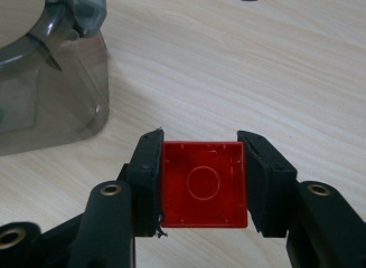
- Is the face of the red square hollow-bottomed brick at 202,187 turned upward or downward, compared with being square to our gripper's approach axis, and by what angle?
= 30 degrees upward.
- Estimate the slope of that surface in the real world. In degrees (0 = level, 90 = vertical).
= 11 degrees.
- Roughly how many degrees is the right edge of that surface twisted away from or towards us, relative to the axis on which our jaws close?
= 2 degrees towards us.
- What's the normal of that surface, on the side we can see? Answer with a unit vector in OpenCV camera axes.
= (-0.02, -0.22, -0.98)
